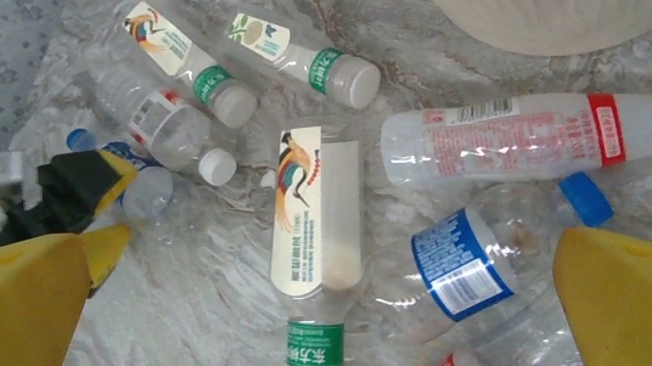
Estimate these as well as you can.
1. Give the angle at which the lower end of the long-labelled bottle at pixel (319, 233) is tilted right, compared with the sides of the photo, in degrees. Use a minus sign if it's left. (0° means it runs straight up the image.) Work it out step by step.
Ends: lower (319, 365); upper (319, 118)
Result: 0
